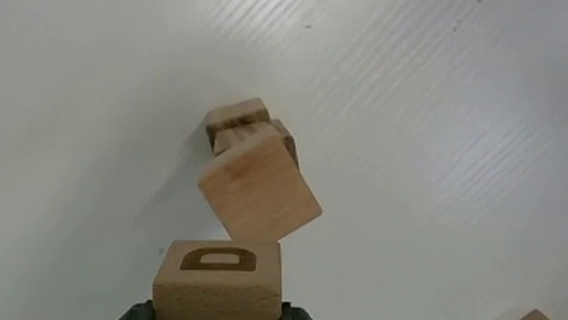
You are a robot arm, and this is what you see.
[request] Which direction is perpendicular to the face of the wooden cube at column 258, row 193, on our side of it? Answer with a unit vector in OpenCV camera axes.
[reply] [0.03, 0.14, -0.99]
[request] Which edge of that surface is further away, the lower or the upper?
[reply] Lower.
